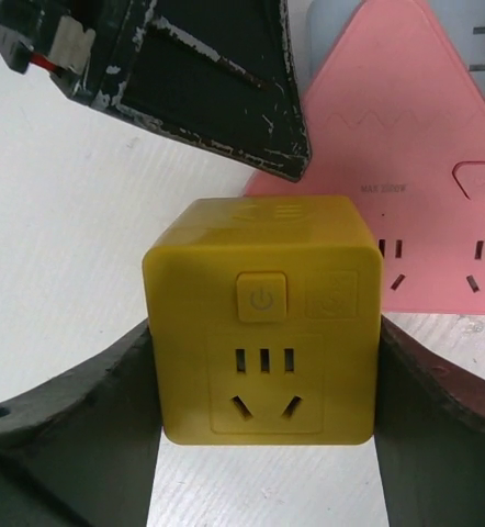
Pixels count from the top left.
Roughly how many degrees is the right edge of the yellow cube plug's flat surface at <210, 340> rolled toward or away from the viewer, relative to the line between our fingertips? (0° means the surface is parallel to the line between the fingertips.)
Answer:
1 deg toward
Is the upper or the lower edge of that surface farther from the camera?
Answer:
lower
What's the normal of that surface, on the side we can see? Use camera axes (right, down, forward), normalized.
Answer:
(-0.09, 0.34, -0.94)
